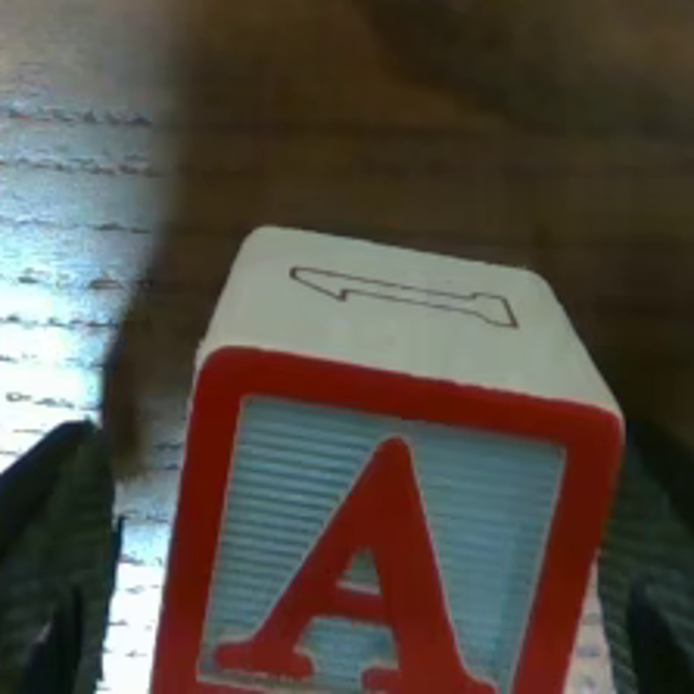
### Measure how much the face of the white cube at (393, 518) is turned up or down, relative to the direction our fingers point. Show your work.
Normal (right, down, forward): (-0.01, 0.33, -0.94)
Fingers: (0.00, -0.60, 0.80)
Result: Up by 18 deg

